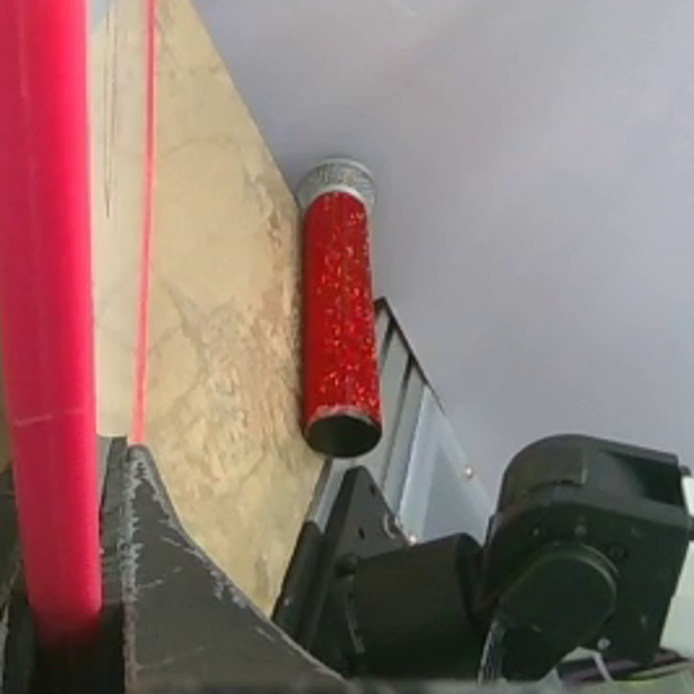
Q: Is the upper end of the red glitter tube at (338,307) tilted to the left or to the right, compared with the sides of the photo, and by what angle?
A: 1° to the left.
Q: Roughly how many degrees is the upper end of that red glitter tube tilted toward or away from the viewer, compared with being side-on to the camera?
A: 48° away from the viewer.
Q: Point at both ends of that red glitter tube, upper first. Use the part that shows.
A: (336,159) and (339,456)
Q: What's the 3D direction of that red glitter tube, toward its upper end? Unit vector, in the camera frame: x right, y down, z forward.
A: x=-0.01, y=-0.71, z=0.70
